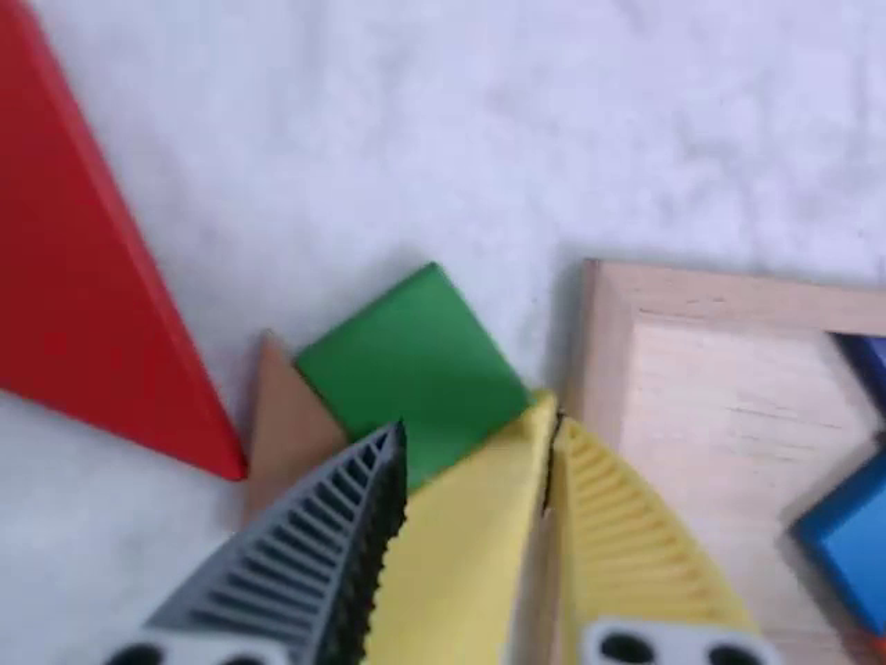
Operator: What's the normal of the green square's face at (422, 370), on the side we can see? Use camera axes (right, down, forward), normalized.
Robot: [0.14, 0.13, -0.98]
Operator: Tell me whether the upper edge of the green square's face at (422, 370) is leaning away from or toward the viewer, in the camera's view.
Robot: toward
